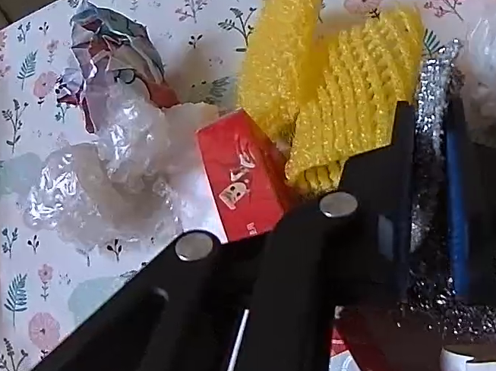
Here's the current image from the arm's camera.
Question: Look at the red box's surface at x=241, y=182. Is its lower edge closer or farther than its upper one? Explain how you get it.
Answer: Normal (right, down, forward): (-0.39, -0.38, -0.83)
Result: Closer

